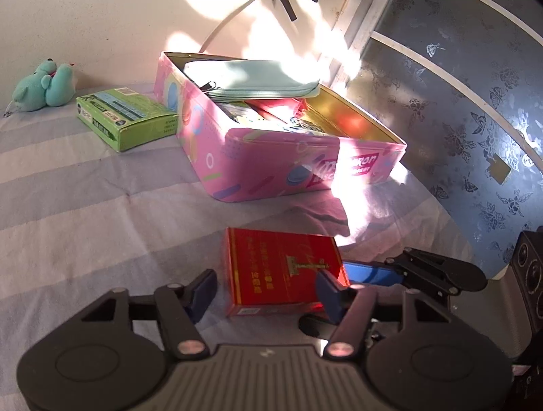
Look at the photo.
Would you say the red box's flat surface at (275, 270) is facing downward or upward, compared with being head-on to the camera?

Up.

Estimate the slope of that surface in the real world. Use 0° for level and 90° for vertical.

7 degrees.

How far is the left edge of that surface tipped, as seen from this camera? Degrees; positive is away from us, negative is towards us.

-24

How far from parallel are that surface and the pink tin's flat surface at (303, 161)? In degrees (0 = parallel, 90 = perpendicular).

84 degrees.

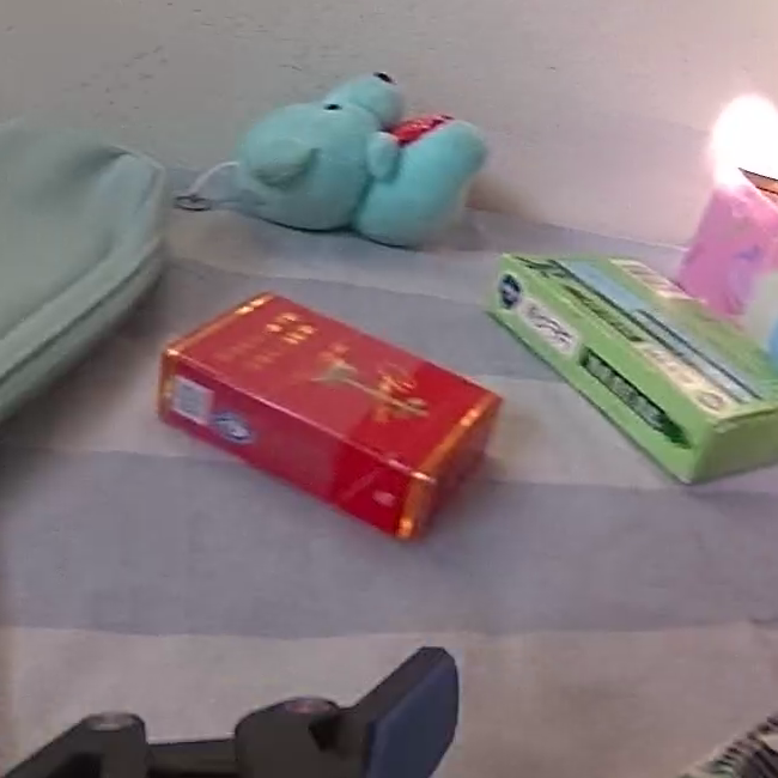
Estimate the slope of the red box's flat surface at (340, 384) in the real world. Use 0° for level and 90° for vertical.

0 degrees.

